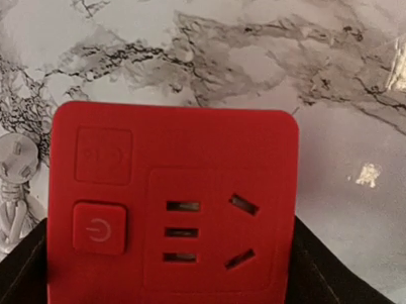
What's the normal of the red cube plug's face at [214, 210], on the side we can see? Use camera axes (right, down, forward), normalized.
(0.08, 0.05, -1.00)
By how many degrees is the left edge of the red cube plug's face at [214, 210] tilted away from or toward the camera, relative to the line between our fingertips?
3° away.
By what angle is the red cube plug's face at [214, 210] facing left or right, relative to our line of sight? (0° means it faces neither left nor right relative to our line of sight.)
6° right.
